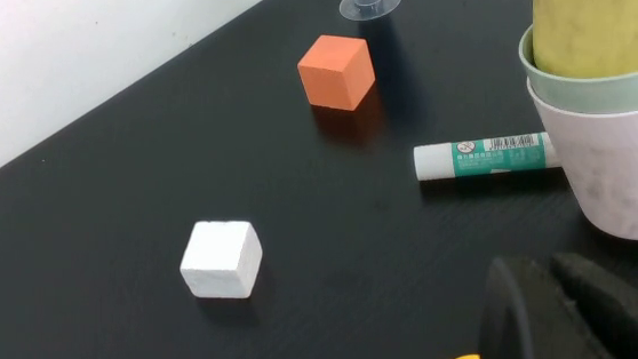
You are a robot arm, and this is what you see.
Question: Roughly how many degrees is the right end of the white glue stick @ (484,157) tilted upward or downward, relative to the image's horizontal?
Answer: up by 6 degrees

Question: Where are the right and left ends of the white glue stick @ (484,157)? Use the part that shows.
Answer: (558,149) and (414,165)

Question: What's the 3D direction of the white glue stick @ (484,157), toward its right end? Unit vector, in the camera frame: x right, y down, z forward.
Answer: [0.94, -0.11, -0.31]

